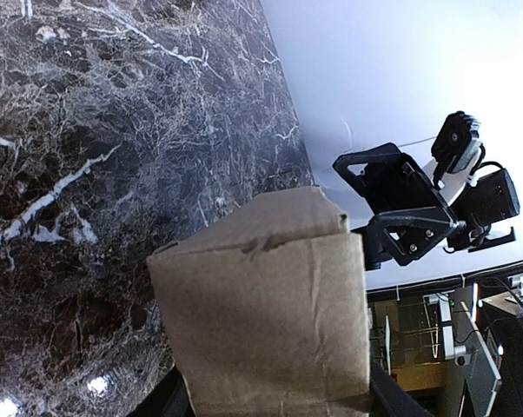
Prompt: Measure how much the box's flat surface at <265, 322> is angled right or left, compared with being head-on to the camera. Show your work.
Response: Normal (right, down, forward): (-0.10, 0.07, -0.99)
Result: left by 6°

